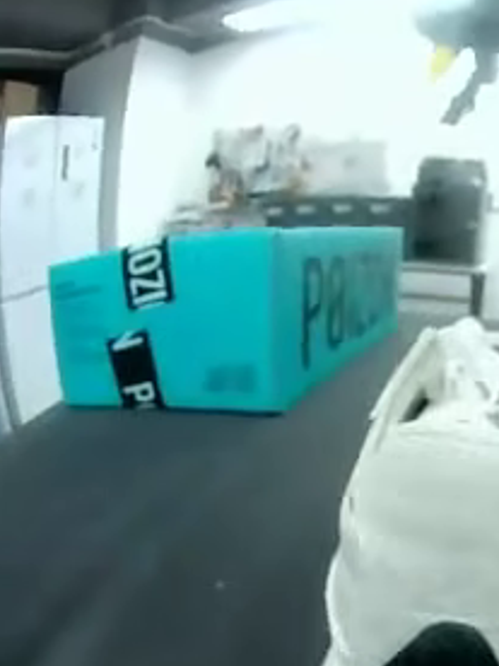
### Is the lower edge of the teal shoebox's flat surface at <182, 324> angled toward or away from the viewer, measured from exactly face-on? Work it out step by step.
Normal (right, down, forward): (-0.48, 0.21, -0.85)
Result: away

